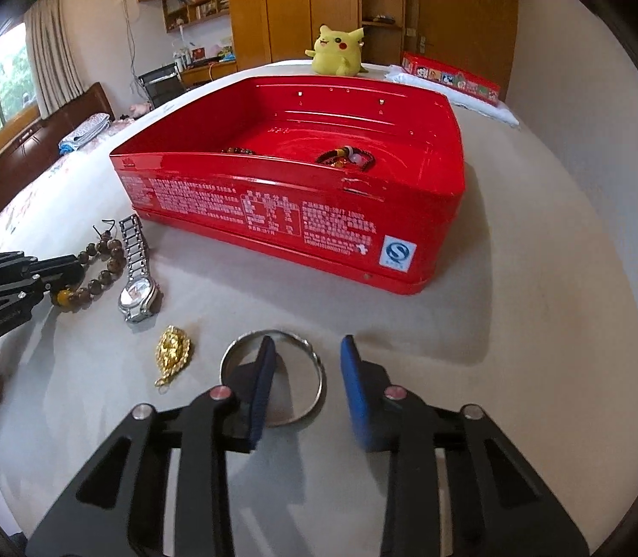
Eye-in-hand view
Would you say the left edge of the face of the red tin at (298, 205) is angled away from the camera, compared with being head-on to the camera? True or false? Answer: True.
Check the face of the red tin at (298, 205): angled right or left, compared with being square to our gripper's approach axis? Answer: Left.
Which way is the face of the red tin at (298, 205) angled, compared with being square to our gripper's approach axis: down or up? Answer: Down.
